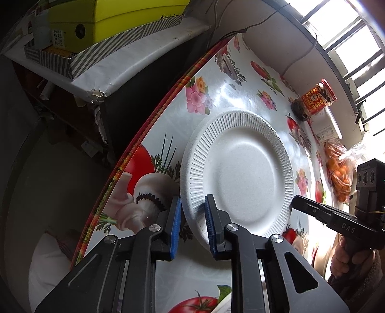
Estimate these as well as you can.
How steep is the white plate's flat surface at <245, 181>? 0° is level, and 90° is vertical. 5°
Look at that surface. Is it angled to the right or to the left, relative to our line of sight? to the right
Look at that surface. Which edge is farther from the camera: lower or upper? the upper edge
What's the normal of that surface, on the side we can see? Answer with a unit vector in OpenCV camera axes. [0.40, -0.25, -0.88]
